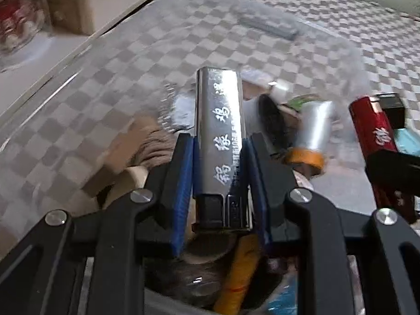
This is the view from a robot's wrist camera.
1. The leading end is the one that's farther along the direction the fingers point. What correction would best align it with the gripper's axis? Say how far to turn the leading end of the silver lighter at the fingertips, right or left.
Turn it left by 1 degree
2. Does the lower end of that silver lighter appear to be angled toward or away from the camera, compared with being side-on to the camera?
Toward the camera
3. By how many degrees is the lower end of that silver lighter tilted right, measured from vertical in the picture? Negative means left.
0
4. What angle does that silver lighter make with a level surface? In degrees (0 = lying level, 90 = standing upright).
13 degrees
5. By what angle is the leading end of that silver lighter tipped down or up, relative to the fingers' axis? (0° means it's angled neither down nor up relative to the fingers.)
Up by 36 degrees
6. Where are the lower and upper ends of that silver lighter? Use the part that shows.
(218,233) and (218,66)
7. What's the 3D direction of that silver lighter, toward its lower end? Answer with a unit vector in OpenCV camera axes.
[-0.02, 0.93, -0.36]
